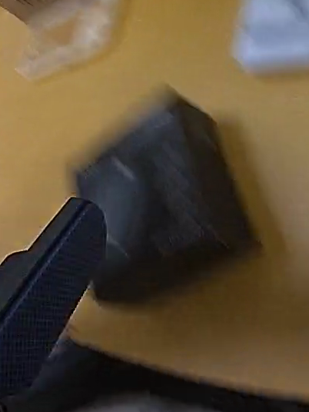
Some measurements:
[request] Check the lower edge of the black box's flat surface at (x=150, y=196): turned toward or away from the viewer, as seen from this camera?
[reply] Toward
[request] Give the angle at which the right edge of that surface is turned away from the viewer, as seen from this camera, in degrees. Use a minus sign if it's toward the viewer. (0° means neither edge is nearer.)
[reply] -40
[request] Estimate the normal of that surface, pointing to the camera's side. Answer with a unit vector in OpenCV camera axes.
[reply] x=-0.62, y=-0.22, z=-0.75
